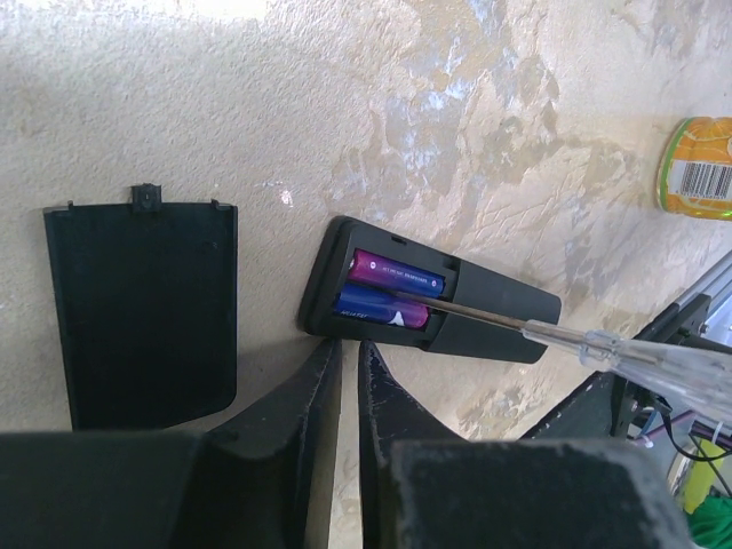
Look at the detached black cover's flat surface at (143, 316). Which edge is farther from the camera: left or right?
right

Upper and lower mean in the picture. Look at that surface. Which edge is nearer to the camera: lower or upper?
upper

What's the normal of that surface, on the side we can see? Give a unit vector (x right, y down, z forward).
(0.65, 0.28, -0.71)

